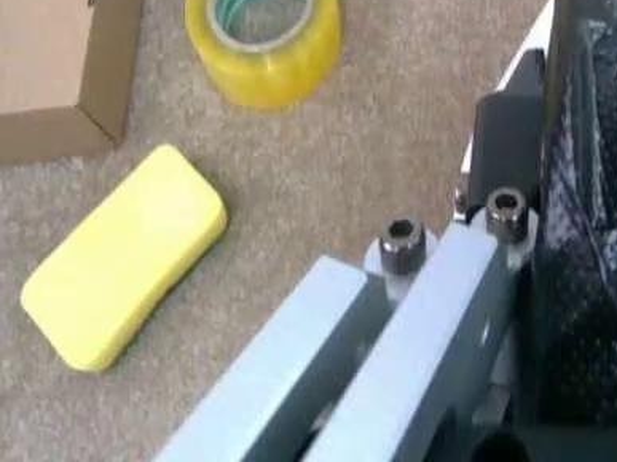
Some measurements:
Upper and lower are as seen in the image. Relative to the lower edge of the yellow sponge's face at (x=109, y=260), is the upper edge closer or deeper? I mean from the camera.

deeper

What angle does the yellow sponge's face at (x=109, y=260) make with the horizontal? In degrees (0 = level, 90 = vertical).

90°

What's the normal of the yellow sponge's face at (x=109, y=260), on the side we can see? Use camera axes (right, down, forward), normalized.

[0.00, -0.37, -0.93]

